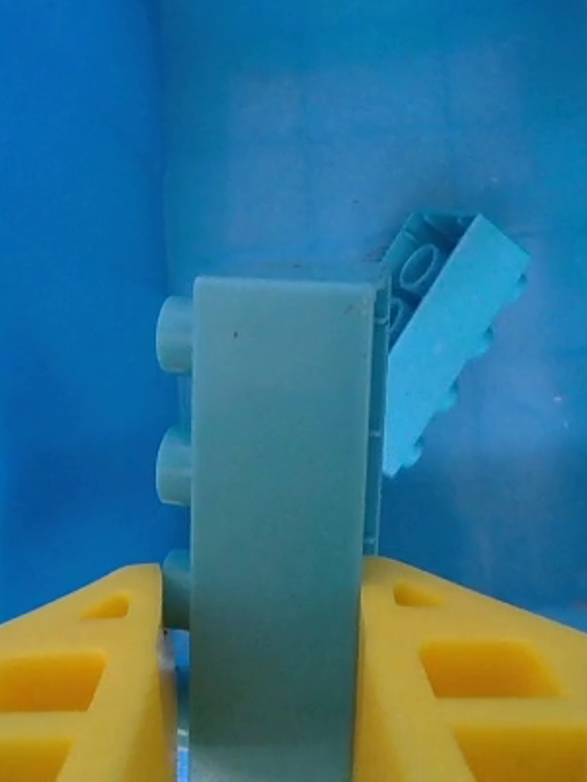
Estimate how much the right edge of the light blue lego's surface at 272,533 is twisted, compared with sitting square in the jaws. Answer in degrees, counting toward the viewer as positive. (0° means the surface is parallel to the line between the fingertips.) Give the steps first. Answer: Normal (right, down, forward): [-0.06, 0.19, -0.98]
Line between the fingertips: [1.00, -0.02, 0.05]
Result: 6
